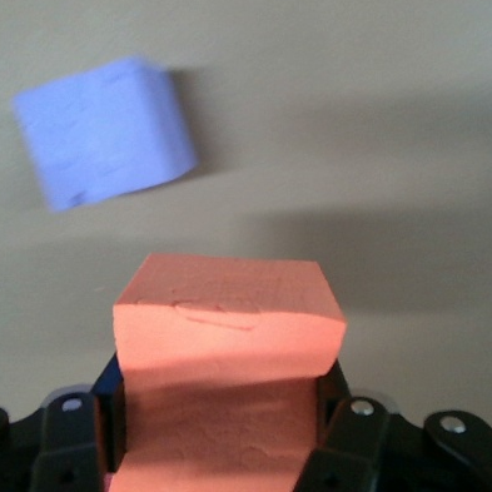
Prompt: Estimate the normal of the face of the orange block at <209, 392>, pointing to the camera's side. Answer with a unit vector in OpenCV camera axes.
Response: x=0.01, y=0.38, z=-0.93

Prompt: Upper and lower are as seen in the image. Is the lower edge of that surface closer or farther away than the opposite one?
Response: Farther away

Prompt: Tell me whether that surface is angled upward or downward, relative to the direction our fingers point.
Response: Down

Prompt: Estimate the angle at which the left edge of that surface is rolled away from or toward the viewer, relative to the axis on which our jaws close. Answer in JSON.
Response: {"direction": "toward", "degrees": 2}

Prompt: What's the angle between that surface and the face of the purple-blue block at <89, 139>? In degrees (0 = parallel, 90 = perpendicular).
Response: 6 degrees

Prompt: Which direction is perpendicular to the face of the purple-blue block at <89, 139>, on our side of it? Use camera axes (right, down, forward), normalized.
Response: x=-0.03, y=0.28, z=-0.96

